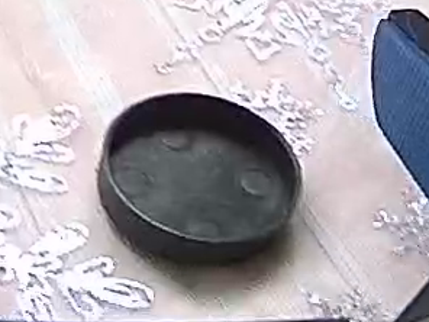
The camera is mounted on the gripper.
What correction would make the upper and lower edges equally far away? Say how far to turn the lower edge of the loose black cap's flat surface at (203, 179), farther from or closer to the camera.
turn it farther from the camera by 36 degrees
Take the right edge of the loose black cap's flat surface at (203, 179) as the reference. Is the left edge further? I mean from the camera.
nope
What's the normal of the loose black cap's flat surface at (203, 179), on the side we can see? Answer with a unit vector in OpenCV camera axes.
[0.13, -0.59, -0.79]
